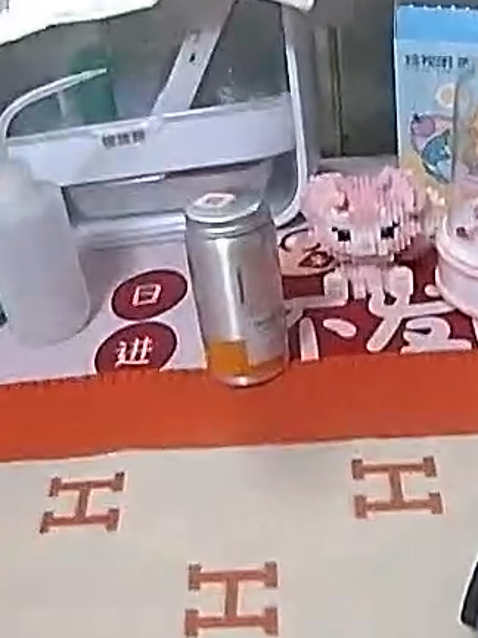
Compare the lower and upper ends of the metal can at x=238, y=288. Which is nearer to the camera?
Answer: the upper end
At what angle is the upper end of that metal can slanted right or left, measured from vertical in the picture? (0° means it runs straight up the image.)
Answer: left by 9 deg
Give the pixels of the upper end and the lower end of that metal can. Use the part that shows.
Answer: x=222, y=191 and x=255, y=385
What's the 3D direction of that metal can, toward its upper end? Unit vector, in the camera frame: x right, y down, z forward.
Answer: (-0.16, -0.88, -0.46)
